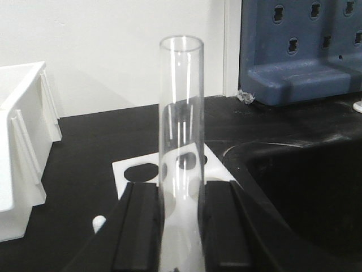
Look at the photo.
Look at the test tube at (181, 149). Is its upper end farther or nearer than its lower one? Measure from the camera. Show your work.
Ends: upper (182, 35); lower (179, 271)
Axis, lower to upper (right, down, forward): x=0.01, y=-0.99, z=-0.15
Result: nearer
